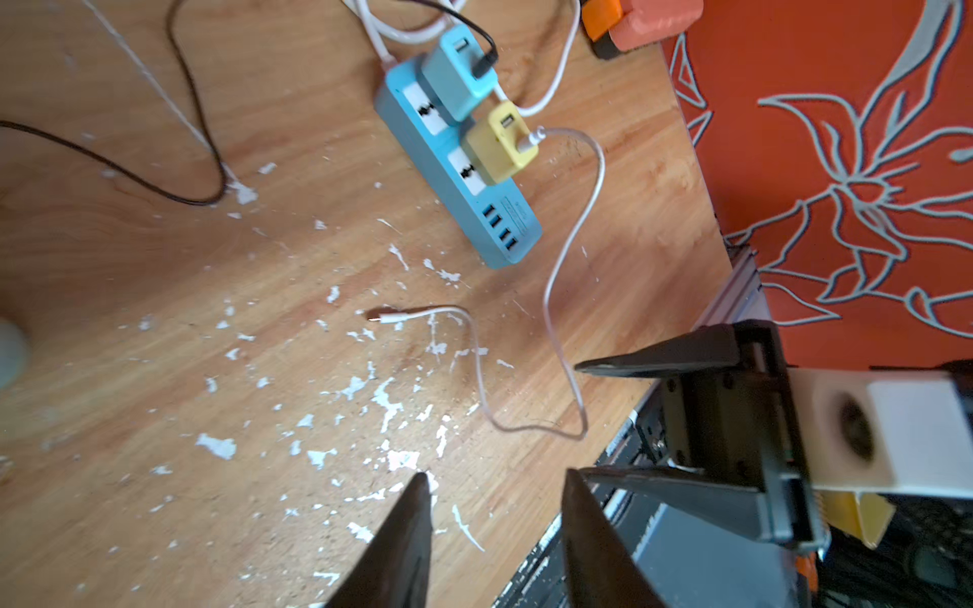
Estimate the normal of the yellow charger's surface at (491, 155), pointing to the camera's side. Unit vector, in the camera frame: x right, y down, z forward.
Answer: [-0.62, 0.68, -0.39]
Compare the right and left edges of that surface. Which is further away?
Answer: left
